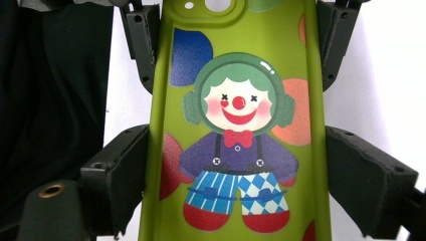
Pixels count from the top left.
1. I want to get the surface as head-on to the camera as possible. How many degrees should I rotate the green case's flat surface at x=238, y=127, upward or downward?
Turn it 7° down.
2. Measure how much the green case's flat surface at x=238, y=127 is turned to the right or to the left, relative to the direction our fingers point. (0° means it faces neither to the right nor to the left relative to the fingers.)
3° left.
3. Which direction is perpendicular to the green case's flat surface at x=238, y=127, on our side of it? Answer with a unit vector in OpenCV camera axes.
[-0.04, -0.14, -0.99]
